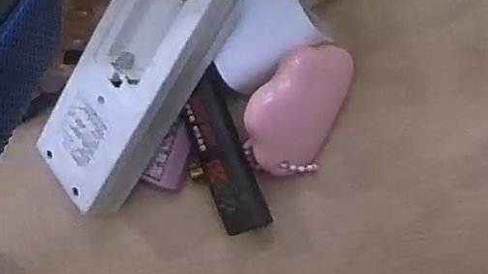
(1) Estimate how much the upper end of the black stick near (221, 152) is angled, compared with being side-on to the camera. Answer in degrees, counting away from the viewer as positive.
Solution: -2
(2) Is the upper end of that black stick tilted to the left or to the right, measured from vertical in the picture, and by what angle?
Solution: to the left by 18°
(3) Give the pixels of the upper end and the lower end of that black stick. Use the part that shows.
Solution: (197, 71) and (248, 232)
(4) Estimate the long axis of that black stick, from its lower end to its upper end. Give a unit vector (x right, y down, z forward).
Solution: (-0.28, -0.96, -0.01)
